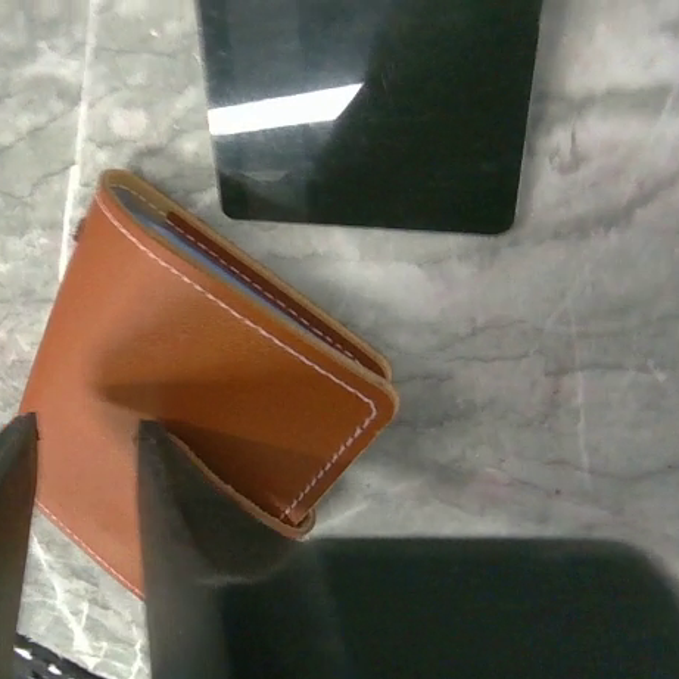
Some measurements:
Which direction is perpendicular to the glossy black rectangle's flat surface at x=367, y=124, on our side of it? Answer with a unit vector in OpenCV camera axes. (-0.32, 0.49, -0.81)
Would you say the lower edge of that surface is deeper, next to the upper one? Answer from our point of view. yes
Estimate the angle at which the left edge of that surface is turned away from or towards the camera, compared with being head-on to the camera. 17° away
